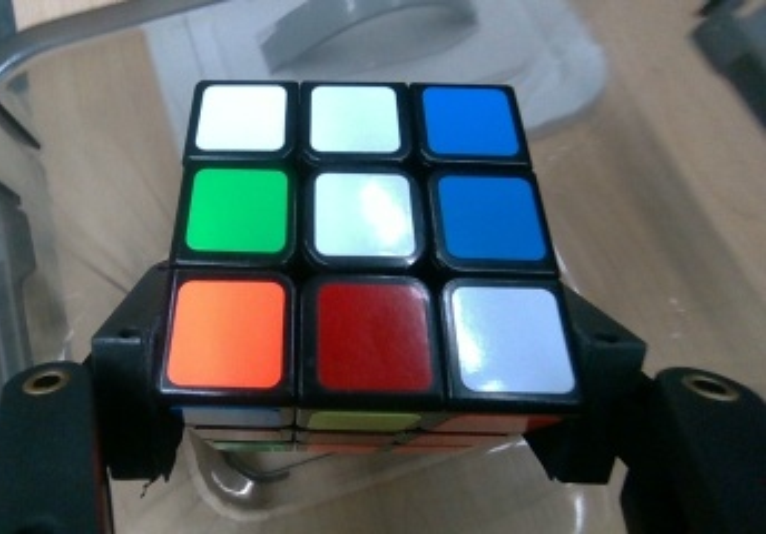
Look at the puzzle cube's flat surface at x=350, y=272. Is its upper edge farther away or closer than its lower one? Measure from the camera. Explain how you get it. Normal (right, down, forward): (0.16, -0.41, -0.90)
Result: Farther away
